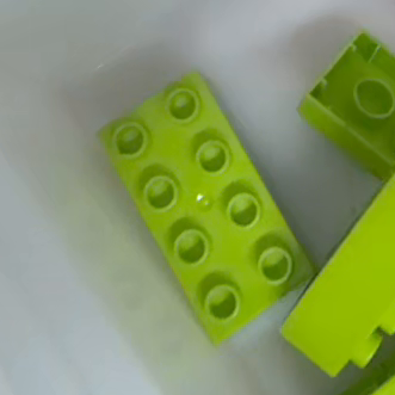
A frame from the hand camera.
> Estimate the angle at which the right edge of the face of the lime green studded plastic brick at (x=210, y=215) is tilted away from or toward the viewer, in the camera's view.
9 deg toward the viewer
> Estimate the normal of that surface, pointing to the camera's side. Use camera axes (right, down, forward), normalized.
[-0.17, 0.00, -0.98]
